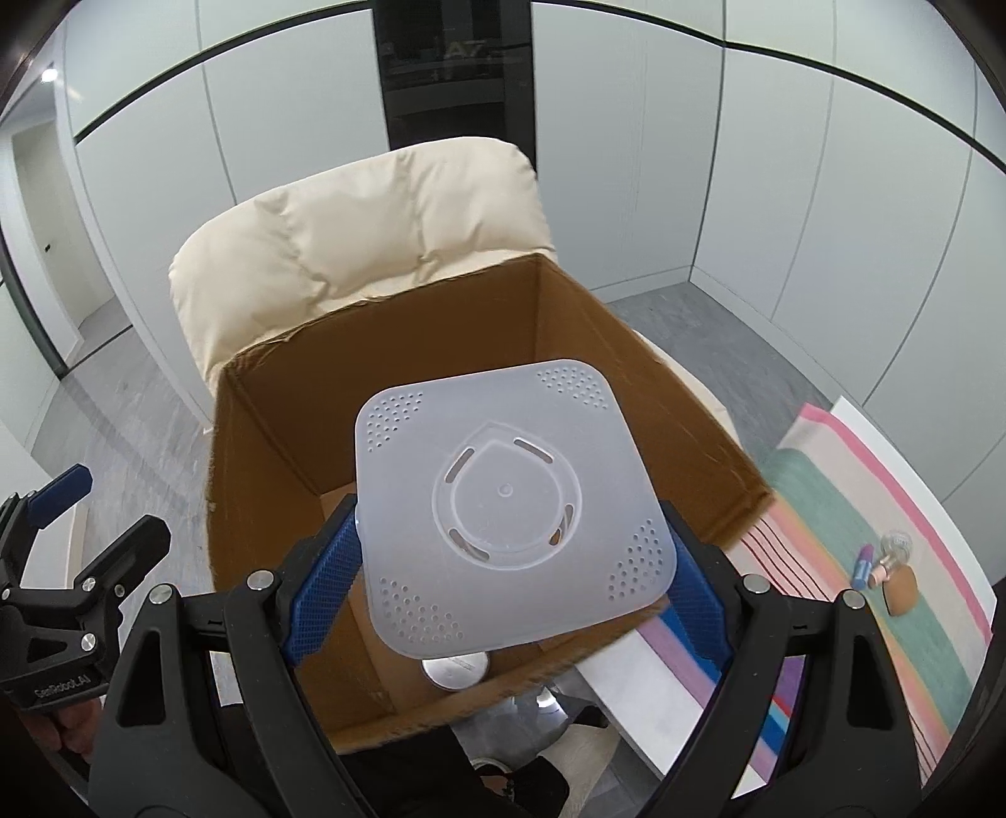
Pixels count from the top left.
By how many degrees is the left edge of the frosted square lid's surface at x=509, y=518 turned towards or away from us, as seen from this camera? 2° towards us
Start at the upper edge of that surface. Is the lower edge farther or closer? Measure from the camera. closer
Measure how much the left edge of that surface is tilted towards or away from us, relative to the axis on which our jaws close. 1° towards us
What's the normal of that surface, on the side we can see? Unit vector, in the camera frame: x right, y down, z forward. (0.01, -0.47, -0.88)
